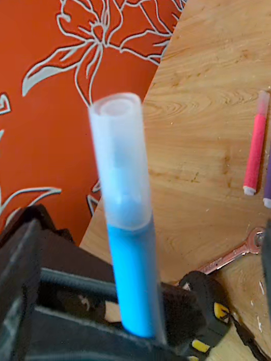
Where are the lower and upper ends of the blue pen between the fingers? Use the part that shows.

x=144, y=348 and x=112, y=94

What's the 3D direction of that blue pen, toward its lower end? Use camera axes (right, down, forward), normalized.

[0.12, 0.81, 0.57]

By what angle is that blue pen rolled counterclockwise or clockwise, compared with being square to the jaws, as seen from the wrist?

Counterclockwise by 6°

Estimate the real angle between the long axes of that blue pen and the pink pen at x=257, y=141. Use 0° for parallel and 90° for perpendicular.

57°

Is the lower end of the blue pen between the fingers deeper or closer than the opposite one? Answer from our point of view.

Deeper

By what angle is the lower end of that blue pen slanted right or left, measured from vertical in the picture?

Right by 7°

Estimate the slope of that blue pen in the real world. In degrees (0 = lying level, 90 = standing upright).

45°

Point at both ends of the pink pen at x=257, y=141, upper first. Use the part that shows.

x=265, y=90 and x=249, y=195

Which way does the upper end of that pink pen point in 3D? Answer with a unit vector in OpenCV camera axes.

[0.34, -0.90, 0.26]

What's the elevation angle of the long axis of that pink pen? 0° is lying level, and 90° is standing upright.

1°

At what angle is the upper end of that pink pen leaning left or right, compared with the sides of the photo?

Right by 8°

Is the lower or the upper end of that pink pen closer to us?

The lower end

